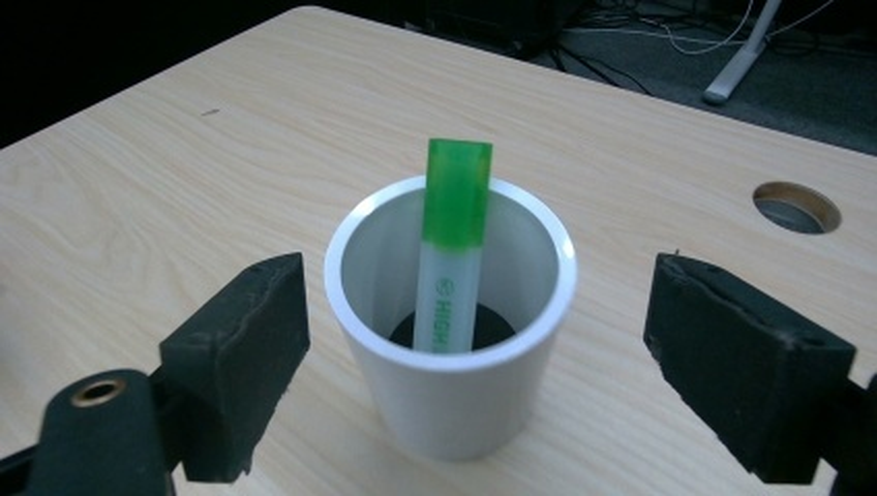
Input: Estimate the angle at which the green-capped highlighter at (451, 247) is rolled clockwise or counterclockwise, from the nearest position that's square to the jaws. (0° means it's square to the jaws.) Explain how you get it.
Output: Ends: lower (441, 353); upper (461, 140)
Axis, upper to lower (right, down, forward): (-0.08, 0.94, 0.32)
Fingers: (-0.01, -0.31, 0.95)
Result: clockwise by 4°
